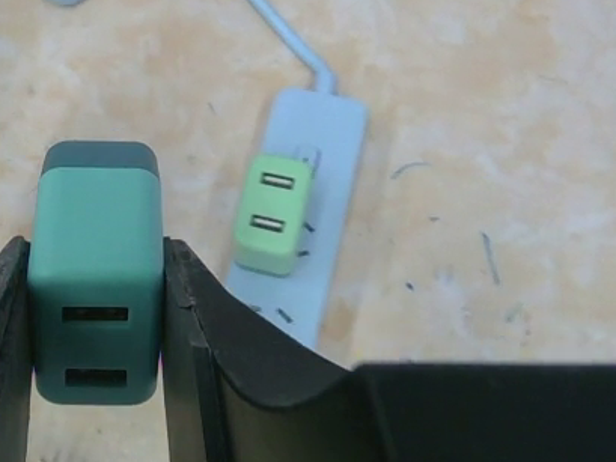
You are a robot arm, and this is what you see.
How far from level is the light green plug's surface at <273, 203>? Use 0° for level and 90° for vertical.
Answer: 3 deg.
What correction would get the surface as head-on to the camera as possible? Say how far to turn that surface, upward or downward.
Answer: Turn it downward by 19 deg.
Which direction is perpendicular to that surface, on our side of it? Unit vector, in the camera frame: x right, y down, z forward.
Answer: (0.02, -0.28, -0.96)
